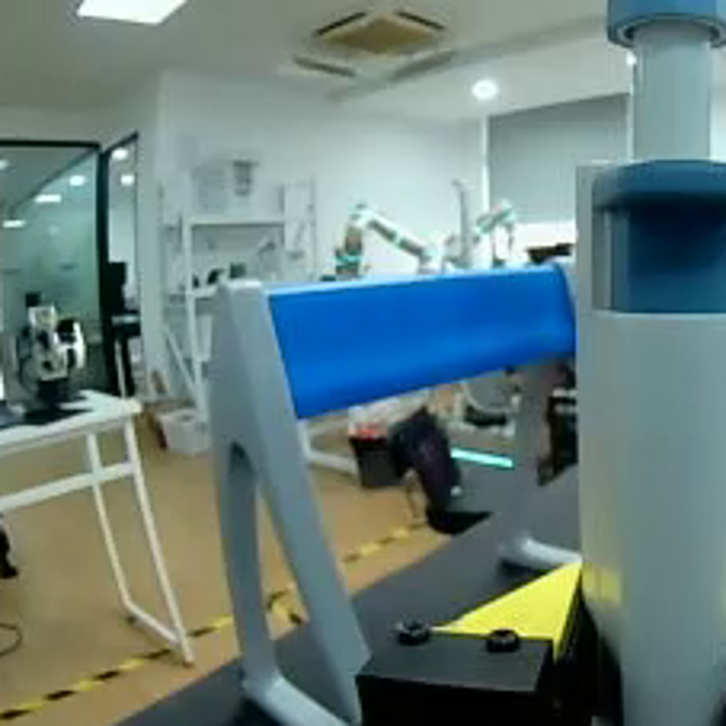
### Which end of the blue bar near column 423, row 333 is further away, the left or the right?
The right end

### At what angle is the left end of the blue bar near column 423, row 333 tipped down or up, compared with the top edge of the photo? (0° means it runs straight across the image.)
8° down

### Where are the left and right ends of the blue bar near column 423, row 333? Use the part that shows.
column 276, row 354 and column 572, row 311

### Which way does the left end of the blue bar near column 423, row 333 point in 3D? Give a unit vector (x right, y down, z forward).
(-0.80, 0.14, -0.58)

